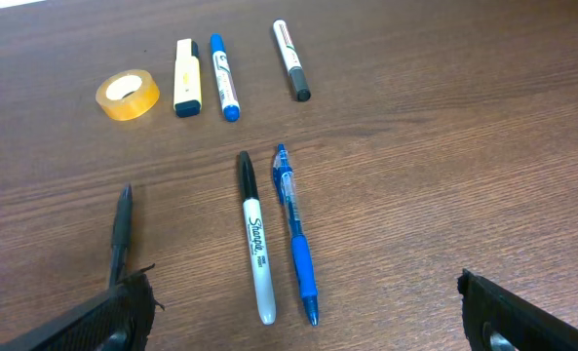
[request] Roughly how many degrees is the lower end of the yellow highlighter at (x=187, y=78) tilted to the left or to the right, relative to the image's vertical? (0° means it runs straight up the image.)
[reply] 1 degree to the right
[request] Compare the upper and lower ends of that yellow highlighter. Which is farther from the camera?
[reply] the upper end
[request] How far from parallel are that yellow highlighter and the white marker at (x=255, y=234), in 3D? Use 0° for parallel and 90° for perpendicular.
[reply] 2 degrees
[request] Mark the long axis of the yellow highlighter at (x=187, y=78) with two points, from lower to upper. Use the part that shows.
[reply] (x=188, y=116) and (x=187, y=38)
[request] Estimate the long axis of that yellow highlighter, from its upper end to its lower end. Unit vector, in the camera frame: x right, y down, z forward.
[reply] (0.19, 0.80, -0.57)
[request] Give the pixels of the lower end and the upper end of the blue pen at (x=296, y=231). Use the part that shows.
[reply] (x=317, y=324) and (x=277, y=145)
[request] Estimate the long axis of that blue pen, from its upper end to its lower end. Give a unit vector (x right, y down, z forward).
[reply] (0.18, 0.77, -0.62)
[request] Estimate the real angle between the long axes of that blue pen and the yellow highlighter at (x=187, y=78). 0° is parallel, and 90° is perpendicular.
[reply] 3 degrees
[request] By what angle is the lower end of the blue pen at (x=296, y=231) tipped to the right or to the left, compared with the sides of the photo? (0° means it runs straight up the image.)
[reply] 12 degrees to the right
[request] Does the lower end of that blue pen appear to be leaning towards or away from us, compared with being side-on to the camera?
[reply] towards us
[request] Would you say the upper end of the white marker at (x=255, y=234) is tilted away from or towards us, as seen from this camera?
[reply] away from us
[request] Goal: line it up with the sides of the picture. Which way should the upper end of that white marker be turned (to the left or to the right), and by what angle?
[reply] turn it 9 degrees to the right
